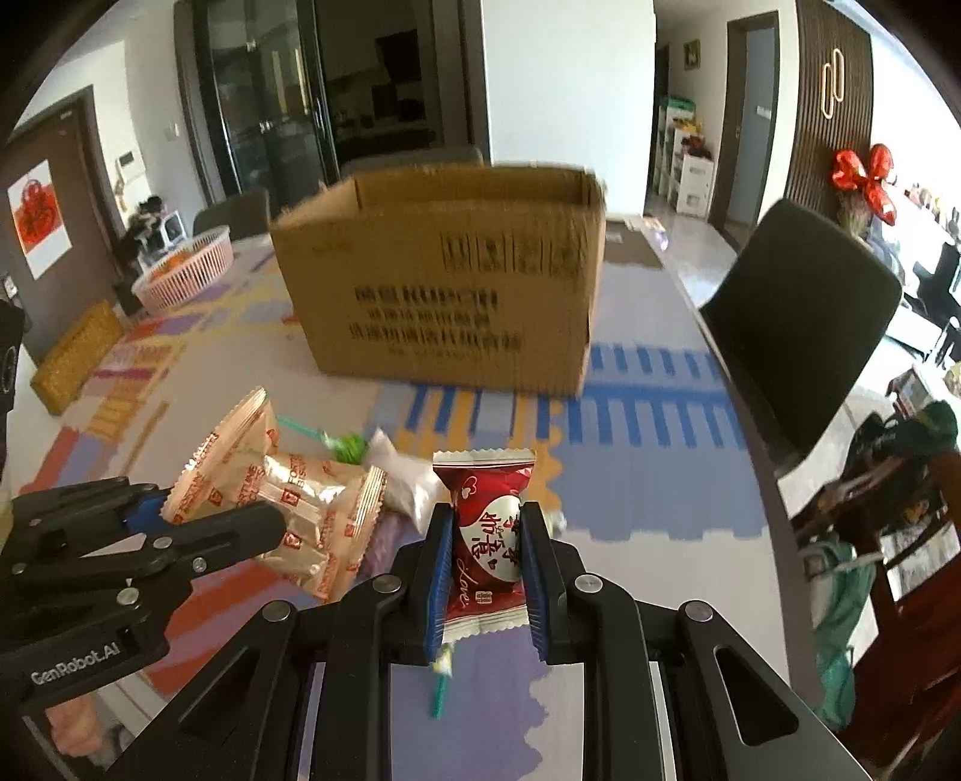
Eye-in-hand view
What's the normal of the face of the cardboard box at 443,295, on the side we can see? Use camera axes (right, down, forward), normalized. x=-0.21, y=0.71, z=-0.67
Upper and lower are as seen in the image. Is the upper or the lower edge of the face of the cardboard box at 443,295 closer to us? Upper
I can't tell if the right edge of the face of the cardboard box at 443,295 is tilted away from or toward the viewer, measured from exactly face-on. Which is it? Toward
